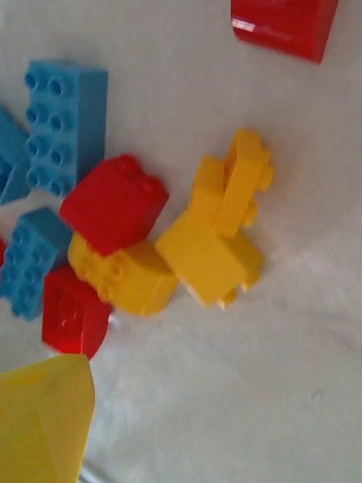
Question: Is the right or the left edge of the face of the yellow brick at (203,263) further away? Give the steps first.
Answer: Normal (right, down, forward): [-0.56, 0.35, -0.75]
Result: left

